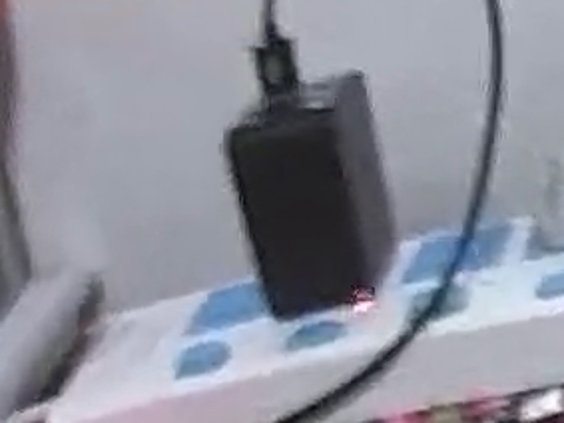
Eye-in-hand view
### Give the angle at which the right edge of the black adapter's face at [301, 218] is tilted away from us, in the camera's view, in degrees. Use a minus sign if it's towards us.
-14

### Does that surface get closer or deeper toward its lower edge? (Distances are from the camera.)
Deeper

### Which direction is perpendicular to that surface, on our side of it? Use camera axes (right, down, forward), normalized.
[-0.24, 0.40, -0.89]

